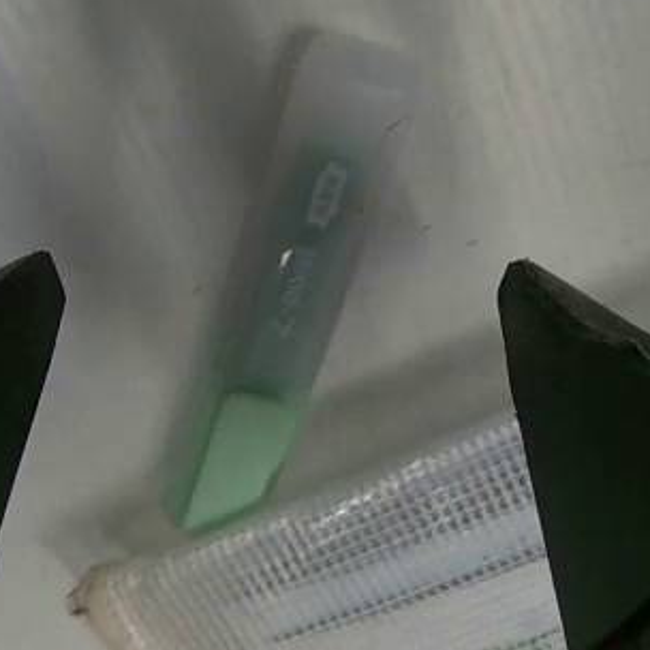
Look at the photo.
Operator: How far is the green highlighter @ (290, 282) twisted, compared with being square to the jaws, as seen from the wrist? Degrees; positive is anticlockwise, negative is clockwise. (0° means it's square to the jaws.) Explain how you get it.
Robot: Ends: upper (372, 44); lower (203, 536)
Axis, lower to upper (right, down, forward): (0.32, -0.86, -0.40)
Fingers: (0.00, -0.87, 0.49)
Result: -21
